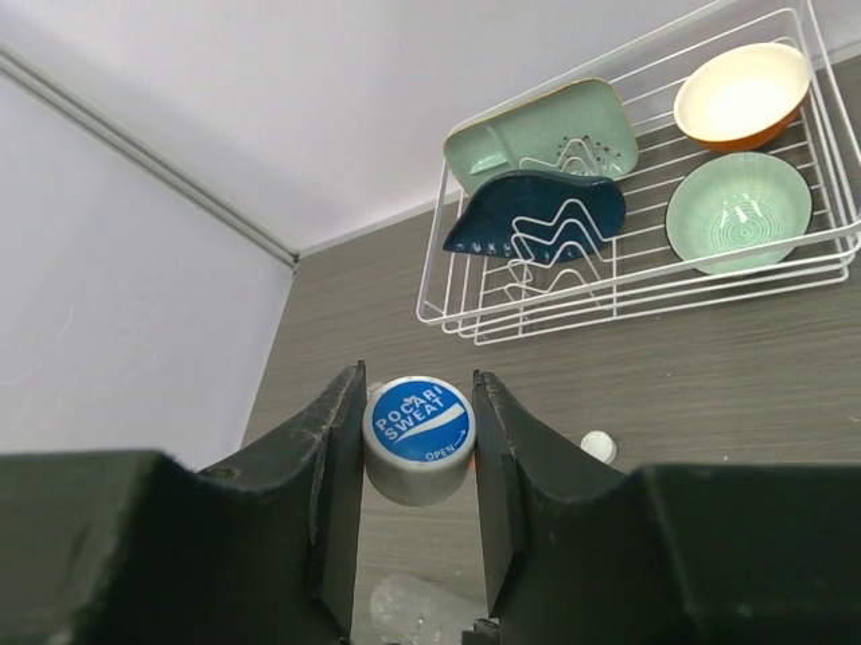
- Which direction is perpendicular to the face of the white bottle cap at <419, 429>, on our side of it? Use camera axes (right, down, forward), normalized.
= (0.12, -0.72, -0.68)
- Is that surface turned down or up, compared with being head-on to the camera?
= up
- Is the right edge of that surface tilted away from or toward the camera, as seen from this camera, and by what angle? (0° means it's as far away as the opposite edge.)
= away by 7 degrees
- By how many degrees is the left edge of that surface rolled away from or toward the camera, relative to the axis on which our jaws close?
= toward by 7 degrees
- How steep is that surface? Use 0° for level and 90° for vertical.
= 45 degrees
